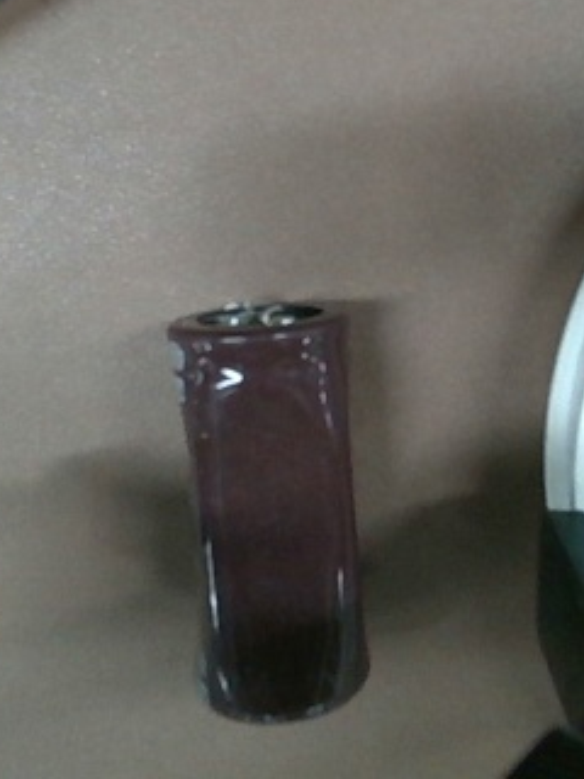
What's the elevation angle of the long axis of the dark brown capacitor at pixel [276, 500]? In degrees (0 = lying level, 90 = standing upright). 2°
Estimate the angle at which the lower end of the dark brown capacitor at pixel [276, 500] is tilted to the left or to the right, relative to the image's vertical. Right by 5°
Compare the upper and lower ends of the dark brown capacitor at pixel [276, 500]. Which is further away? Lower
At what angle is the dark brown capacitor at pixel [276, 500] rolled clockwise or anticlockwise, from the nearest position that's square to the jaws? Anticlockwise by 4°
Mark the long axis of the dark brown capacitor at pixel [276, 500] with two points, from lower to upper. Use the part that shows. [295, 721] and [260, 303]
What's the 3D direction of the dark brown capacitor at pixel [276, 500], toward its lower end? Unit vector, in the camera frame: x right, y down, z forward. x=0.09, y=0.98, z=0.19
